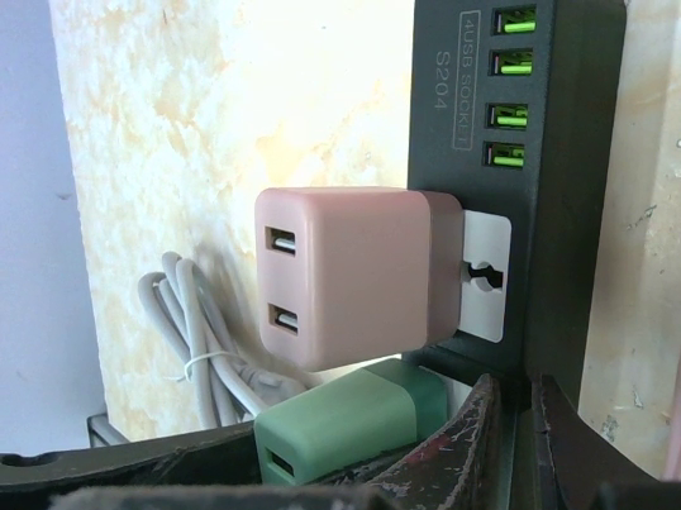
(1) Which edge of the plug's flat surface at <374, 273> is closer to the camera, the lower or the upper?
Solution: upper
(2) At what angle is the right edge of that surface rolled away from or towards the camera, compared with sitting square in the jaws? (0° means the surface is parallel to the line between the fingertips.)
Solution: 46° away
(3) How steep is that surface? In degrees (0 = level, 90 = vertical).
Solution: 84°
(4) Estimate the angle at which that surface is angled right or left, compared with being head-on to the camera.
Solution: 31° right
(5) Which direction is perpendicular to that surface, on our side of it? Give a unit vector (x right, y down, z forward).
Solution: x=0.46, y=0.13, z=-0.88
